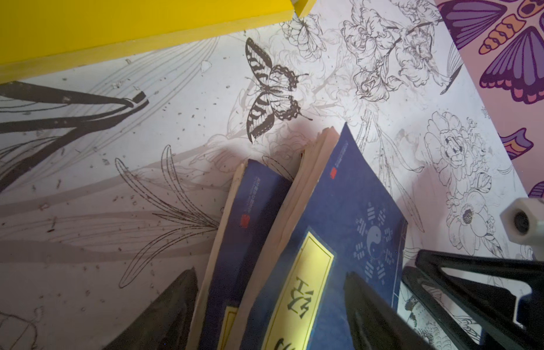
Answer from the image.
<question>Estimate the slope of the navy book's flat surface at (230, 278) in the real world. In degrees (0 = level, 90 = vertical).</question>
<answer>13 deg.</answer>
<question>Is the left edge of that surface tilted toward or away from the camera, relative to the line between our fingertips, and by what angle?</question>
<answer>28 deg toward the camera.</answer>
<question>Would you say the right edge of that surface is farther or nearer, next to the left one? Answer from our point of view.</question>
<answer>Farther.</answer>
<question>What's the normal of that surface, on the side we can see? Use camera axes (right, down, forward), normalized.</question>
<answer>(0.48, -0.34, -0.81)</answer>
